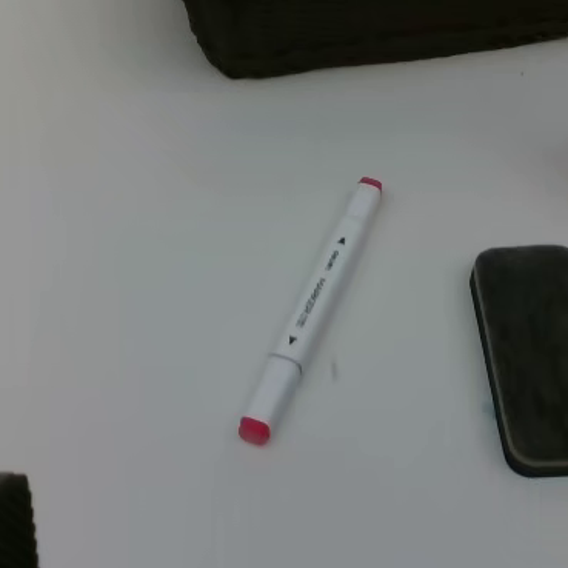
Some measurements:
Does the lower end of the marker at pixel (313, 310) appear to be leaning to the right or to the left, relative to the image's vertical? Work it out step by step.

Ends: lower (249, 442); upper (377, 180)
Result: left

